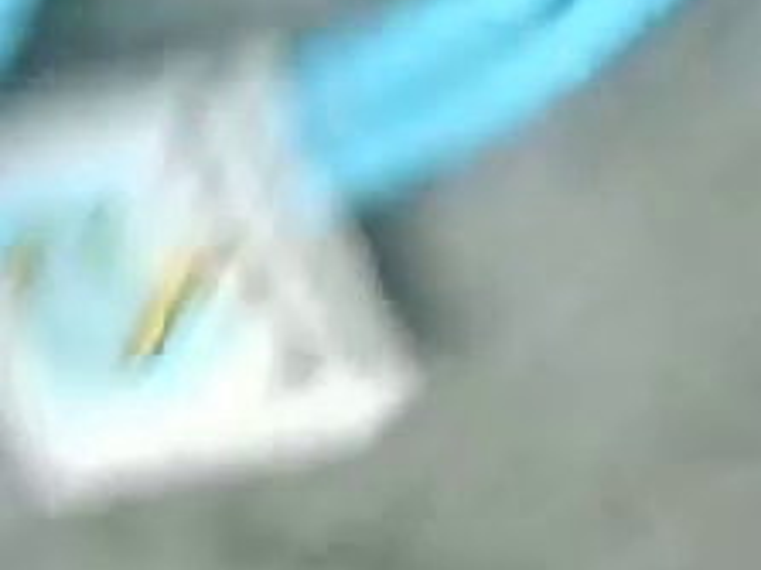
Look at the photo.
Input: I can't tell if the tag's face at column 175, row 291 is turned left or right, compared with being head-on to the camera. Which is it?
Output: Left
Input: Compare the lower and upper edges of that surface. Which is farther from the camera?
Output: Lower
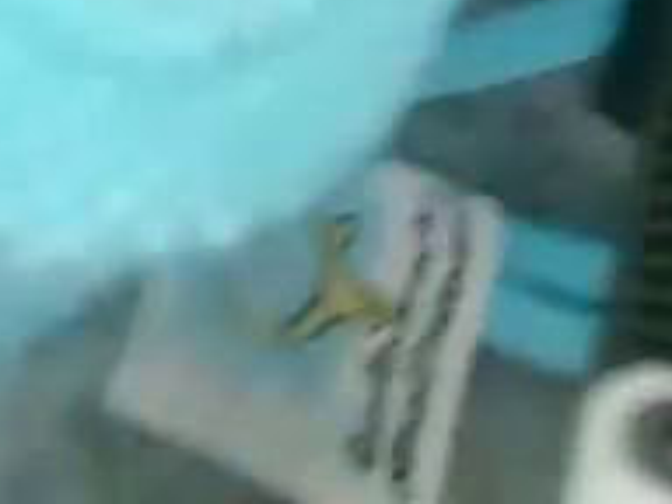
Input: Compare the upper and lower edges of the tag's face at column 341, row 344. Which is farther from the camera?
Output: Lower
